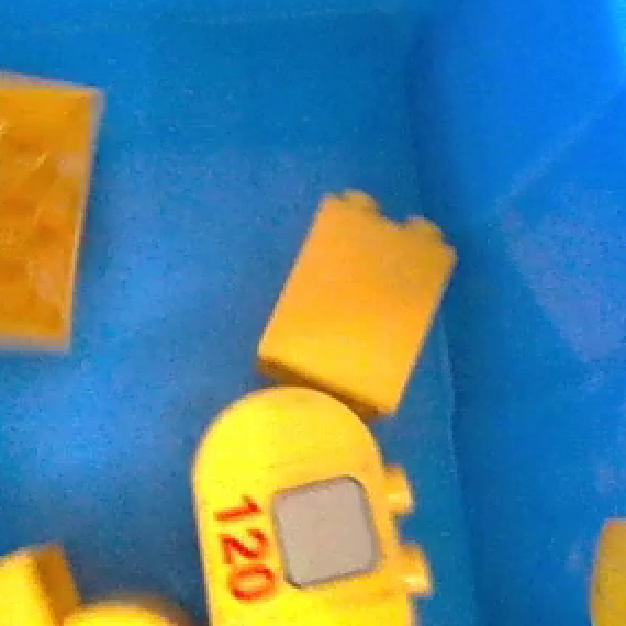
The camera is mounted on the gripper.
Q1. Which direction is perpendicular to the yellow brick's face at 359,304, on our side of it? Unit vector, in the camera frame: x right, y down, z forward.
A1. x=0.09, y=-0.20, z=-0.98

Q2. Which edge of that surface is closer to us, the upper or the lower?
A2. Lower.

